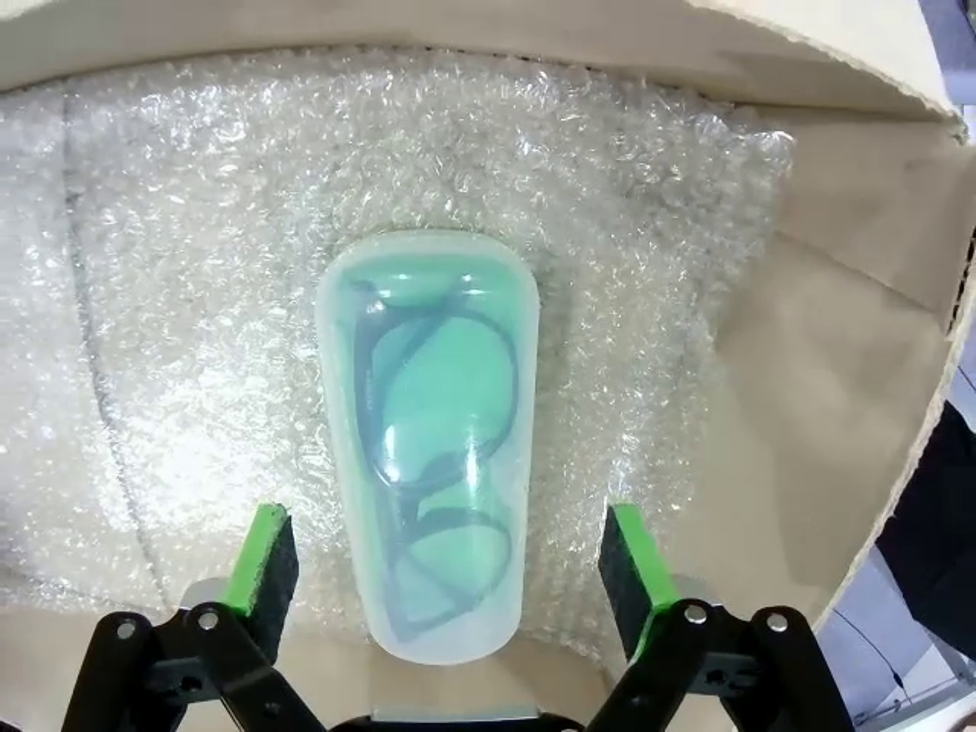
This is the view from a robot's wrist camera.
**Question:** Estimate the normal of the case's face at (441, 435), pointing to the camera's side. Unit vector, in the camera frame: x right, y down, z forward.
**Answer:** [0.11, 0.35, -0.93]

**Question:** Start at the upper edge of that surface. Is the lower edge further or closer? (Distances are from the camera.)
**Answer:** further

